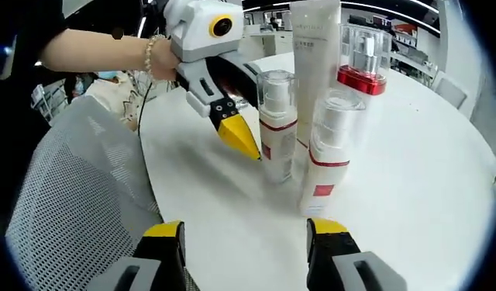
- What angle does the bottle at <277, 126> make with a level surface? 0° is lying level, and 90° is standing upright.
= 86 degrees
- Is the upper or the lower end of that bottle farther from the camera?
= the lower end
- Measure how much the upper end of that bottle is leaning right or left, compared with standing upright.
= right by 1 degree
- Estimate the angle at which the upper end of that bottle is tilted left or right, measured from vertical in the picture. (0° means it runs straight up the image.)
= 0 degrees
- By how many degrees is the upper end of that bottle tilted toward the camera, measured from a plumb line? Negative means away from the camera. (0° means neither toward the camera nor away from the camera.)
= -4
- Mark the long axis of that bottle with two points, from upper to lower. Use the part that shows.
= <275, 70> and <276, 182>
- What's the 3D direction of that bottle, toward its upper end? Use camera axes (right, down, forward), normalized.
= (-0.10, -0.80, -0.59)
